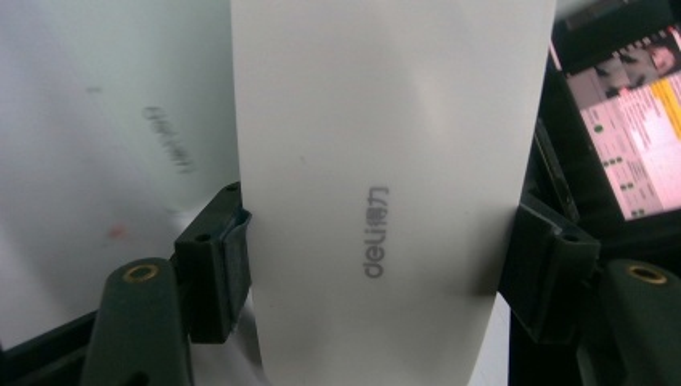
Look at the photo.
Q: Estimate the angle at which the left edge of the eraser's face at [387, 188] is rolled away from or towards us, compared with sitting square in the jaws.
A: 3 deg away
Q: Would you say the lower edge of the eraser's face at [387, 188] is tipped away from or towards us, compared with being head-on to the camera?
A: away
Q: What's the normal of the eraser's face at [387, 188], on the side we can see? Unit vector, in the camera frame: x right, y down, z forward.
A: [-0.05, 0.27, -0.96]
